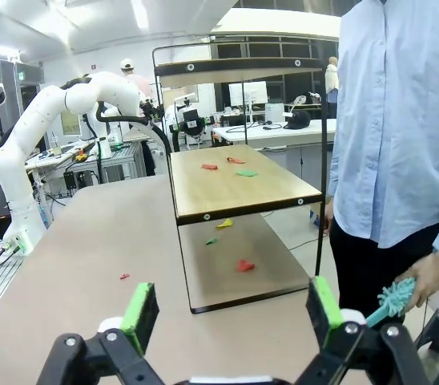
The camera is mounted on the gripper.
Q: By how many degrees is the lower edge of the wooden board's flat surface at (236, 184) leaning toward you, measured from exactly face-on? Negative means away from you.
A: 71
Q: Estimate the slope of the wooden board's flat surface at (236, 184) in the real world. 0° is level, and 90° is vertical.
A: 0°
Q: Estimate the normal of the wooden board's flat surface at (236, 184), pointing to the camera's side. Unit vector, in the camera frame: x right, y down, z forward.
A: [-0.08, -0.93, -0.35]
